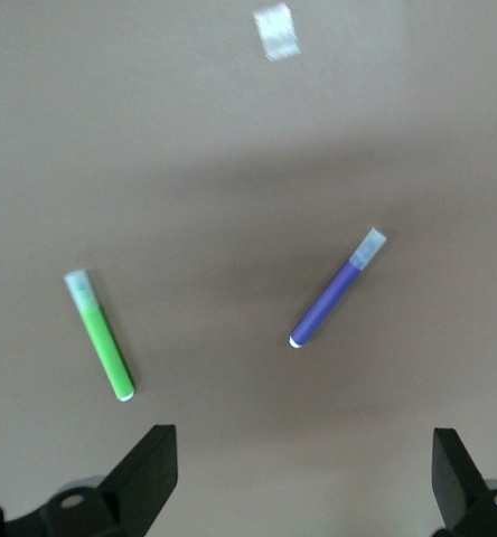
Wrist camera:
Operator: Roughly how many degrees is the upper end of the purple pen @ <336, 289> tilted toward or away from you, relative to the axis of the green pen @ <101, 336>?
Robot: Away by 8 deg
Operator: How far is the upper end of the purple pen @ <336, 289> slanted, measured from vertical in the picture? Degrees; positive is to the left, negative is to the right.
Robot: -38
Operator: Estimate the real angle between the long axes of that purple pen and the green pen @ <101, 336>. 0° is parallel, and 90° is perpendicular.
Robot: 46 deg
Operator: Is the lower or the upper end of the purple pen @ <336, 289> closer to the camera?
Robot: Upper
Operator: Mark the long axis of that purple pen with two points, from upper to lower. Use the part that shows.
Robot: <381, 232> and <291, 345>
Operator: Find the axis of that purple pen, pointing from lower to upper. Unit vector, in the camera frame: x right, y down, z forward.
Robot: (0.54, -0.77, -0.35)
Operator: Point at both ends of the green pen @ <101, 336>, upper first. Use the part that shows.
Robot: <73, 271> and <128, 399>
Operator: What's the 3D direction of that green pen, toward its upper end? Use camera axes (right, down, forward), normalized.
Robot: (-0.24, -0.92, -0.32)
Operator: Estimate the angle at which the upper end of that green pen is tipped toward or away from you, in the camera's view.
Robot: Toward by 22 deg
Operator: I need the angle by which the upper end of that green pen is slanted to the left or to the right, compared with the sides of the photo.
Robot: Left by 23 deg
